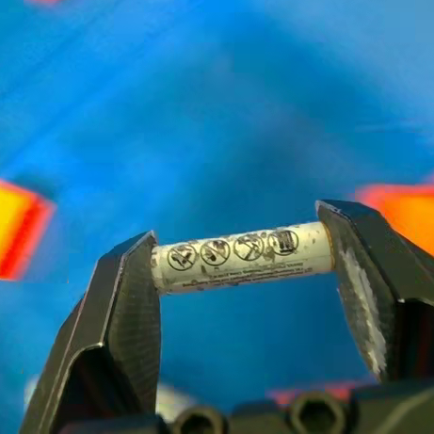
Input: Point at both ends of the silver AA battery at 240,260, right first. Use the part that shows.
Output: 330,245 and 152,274
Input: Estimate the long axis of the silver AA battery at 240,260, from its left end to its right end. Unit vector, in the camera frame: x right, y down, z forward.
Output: x=0.99, y=-0.17, z=-0.01
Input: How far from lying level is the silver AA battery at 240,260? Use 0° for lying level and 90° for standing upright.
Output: 4 degrees
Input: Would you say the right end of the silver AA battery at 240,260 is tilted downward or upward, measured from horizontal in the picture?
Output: upward
